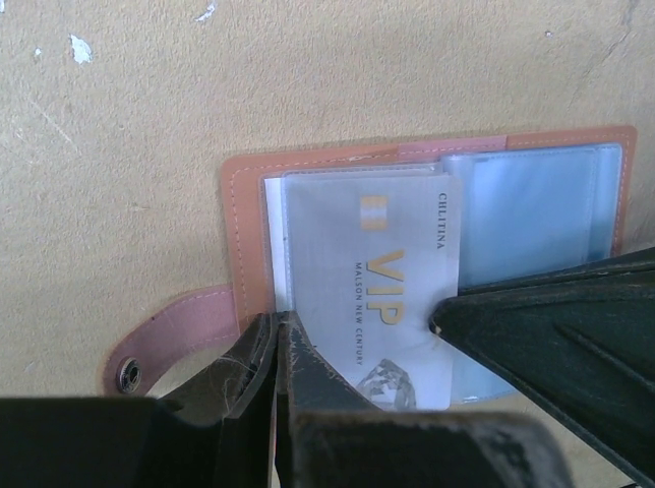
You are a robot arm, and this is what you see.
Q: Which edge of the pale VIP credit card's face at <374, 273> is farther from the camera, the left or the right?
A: right
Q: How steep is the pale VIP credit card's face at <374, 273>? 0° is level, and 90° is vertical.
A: 11°
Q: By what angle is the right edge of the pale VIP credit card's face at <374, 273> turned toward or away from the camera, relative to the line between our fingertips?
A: away by 2°
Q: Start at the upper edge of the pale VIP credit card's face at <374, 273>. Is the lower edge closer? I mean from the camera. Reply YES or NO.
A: NO
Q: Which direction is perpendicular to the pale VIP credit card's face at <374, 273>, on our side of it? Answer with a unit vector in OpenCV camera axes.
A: (0.10, 0.24, -0.97)
